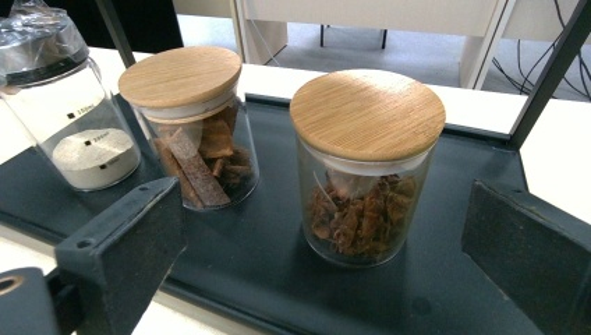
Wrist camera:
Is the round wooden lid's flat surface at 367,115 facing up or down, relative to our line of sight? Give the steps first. Normal (right, down, forward): x=-0.05, y=-0.72, z=-0.70
Result: up
